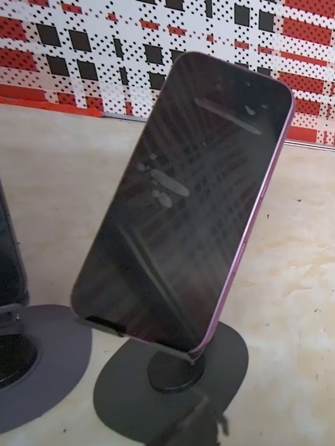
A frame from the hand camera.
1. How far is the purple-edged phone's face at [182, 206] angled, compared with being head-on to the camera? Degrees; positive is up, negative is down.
13
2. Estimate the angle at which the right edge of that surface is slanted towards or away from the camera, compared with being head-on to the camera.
25° towards the camera.
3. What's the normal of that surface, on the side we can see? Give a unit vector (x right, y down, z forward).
(-0.45, -0.17, -0.88)
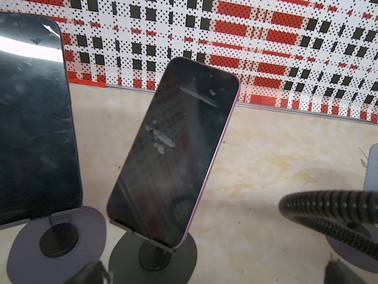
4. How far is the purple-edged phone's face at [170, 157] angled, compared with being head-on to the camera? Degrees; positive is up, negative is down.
9
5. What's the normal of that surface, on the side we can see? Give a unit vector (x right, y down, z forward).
(-0.20, -0.20, -0.96)
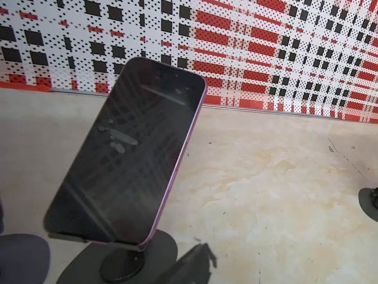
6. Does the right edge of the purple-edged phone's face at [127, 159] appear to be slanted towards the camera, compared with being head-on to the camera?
Yes.
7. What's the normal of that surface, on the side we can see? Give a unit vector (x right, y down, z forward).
(-0.21, -0.23, -0.95)
